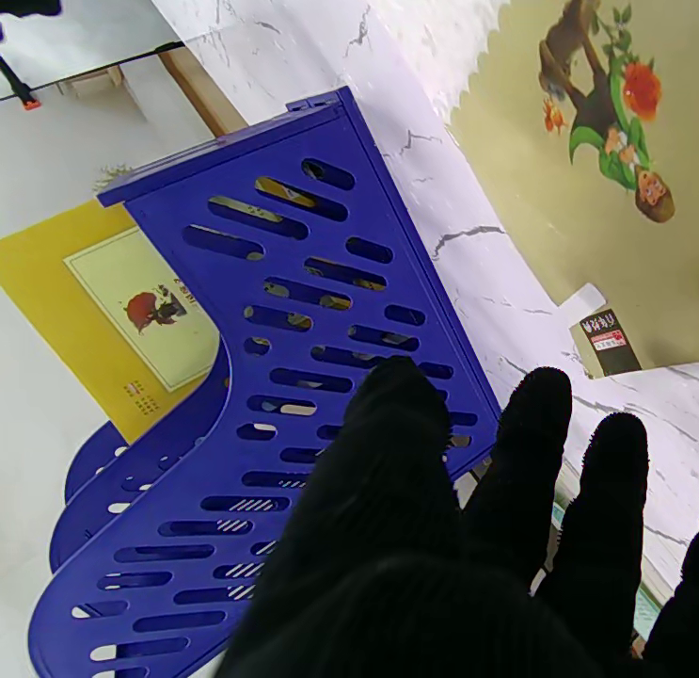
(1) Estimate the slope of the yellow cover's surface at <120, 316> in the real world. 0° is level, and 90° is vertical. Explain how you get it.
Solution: Normal (right, down, forward): x=-0.02, y=0.10, z=-0.99
Up: x=-0.85, y=0.52, z=-0.06
Result: 83 degrees.
